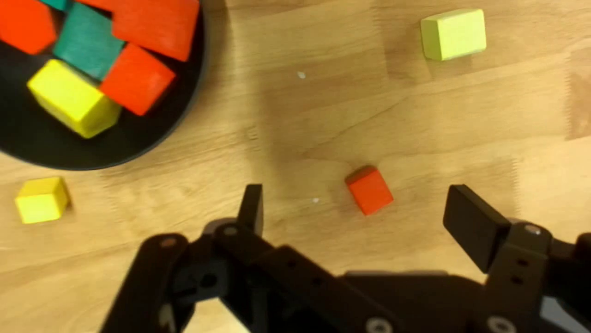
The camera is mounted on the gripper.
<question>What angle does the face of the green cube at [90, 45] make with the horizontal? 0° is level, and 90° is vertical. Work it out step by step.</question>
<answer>Normal (right, down, forward): x=0.08, y=0.28, z=-0.96
Up: x=0.06, y=0.24, z=-0.97
Result: 2°</answer>
